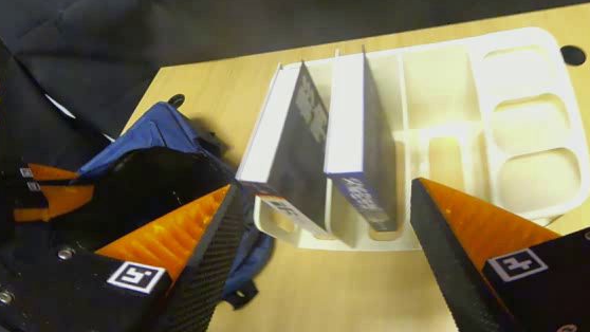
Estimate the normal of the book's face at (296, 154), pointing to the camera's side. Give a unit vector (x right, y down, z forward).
(0.88, 0.01, -0.47)
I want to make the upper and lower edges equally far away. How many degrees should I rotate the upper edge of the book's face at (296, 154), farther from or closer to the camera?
turn it closer to the camera by 1°
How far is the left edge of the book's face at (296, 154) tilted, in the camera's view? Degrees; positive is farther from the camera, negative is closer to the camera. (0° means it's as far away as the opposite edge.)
-62
